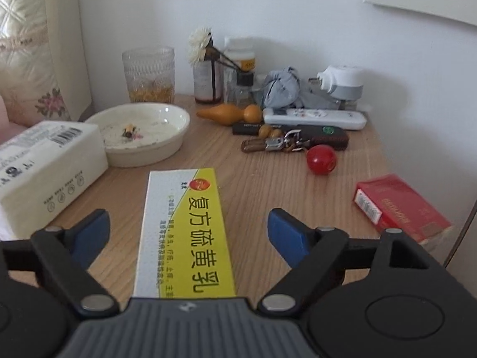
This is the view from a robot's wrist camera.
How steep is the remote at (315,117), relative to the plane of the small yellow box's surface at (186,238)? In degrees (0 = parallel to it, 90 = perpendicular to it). 1 degree
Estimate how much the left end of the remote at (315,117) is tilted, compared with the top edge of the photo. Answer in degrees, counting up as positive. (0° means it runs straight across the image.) 3
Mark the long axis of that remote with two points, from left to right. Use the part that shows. (263,115) and (366,120)
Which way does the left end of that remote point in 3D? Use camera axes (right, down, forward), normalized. x=-1.00, y=-0.05, z=-0.01
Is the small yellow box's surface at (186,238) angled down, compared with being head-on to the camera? no
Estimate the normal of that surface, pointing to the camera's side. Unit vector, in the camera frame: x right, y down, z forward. x=0.02, y=-0.83, z=-0.56
